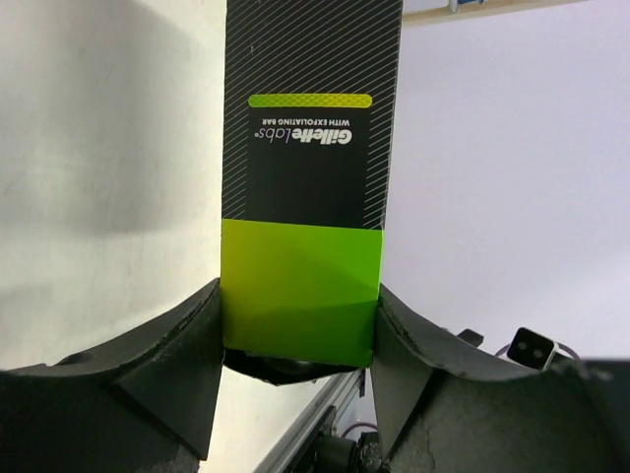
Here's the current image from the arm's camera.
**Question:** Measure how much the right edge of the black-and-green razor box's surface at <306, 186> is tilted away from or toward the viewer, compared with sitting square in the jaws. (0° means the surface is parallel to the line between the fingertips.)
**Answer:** 10 deg toward

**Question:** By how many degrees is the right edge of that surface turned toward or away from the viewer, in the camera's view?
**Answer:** 11 deg toward

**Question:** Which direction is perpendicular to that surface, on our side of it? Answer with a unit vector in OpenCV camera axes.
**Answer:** x=-0.18, y=0.09, z=-0.98

